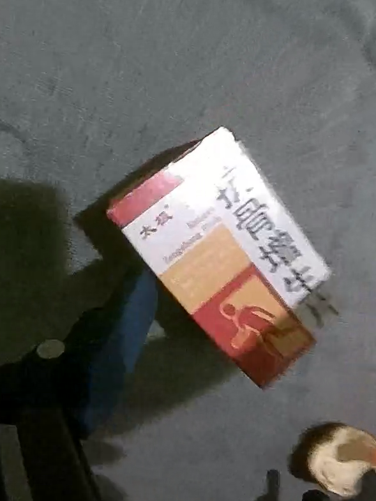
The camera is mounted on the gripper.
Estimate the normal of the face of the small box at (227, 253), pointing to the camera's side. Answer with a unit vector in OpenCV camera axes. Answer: x=0.20, y=0.11, z=-0.97
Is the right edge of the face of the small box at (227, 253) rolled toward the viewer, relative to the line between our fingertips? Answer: No.
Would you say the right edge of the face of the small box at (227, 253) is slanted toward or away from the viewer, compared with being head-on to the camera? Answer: Away.
